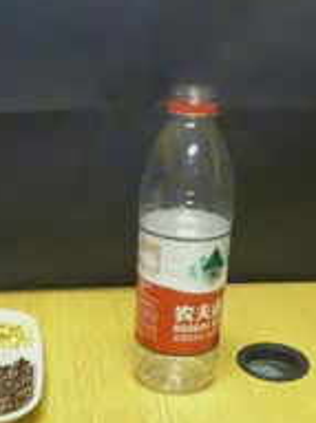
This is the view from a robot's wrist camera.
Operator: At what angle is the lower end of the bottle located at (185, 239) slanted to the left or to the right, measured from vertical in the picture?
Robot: Left by 4 degrees
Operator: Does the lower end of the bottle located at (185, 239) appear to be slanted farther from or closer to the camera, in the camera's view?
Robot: Farther
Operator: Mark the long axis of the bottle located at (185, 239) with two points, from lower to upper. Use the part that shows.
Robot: (171, 393) and (194, 85)
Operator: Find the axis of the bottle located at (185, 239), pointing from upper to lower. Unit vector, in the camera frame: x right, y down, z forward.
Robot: [-0.06, 0.99, 0.15]
